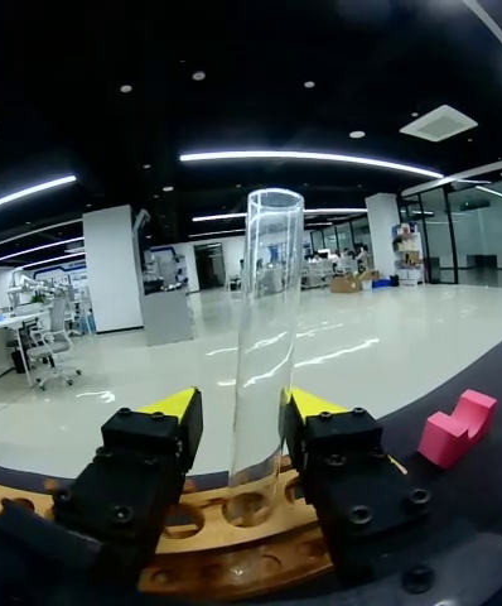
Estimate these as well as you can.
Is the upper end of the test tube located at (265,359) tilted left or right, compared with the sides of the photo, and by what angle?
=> right by 5°
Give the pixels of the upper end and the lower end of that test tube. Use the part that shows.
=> (276,188) and (248,525)
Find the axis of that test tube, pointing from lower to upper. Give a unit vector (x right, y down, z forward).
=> x=0.07, y=-1.00, z=0.02
